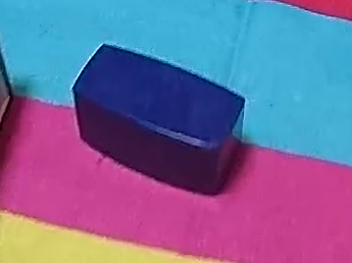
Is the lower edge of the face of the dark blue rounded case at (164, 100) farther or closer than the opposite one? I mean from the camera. Closer
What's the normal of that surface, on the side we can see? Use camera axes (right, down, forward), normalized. [-0.04, -0.45, -0.89]
